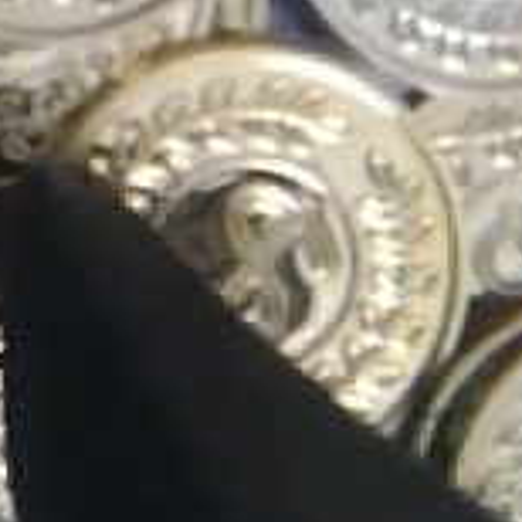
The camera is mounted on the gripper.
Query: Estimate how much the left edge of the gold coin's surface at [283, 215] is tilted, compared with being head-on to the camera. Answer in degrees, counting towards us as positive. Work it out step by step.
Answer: Normal (right, down, forward): [0.36, 0.24, -0.90]
Result: 23
